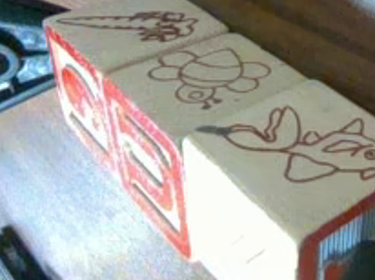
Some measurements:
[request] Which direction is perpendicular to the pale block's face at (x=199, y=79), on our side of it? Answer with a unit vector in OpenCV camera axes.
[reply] [-0.13, -0.79, -0.59]
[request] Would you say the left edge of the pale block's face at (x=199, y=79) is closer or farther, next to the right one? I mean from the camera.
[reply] Farther.
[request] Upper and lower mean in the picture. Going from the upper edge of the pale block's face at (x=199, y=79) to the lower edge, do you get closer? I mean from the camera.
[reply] Yep.
